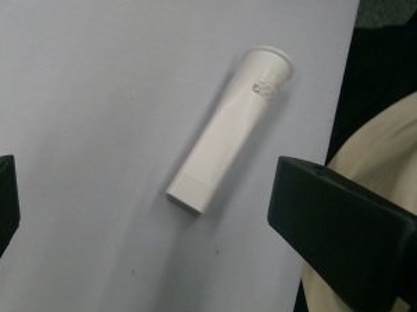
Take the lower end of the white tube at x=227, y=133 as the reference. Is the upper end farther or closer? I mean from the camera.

Farther.

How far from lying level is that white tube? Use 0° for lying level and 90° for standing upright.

6°.

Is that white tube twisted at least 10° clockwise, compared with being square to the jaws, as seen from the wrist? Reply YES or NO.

YES

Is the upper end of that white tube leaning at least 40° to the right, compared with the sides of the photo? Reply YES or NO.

NO

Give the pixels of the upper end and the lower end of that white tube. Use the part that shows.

x=278, y=49 and x=182, y=205

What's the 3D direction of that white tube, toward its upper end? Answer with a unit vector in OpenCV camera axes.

[0.50, -0.83, 0.25]

